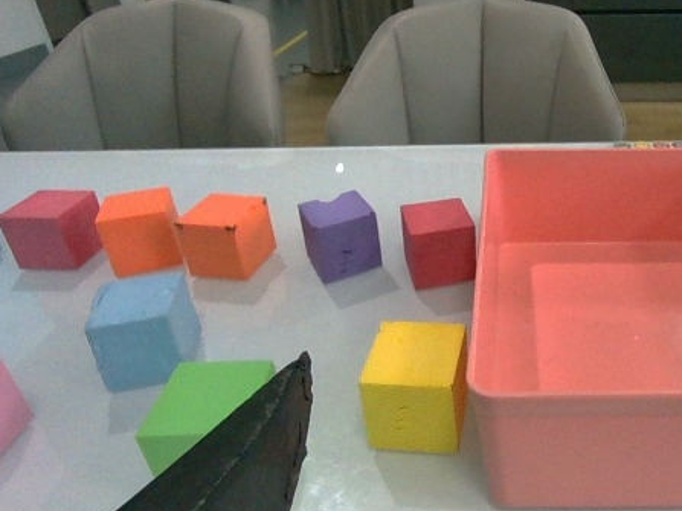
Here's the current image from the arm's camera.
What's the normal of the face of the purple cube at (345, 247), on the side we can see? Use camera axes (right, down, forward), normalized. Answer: x=0.31, y=0.49, z=-0.81
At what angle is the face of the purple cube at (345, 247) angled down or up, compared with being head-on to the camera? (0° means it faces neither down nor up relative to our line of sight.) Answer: 30° down.
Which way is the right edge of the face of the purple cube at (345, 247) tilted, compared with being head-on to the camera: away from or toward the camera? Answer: Away from the camera.
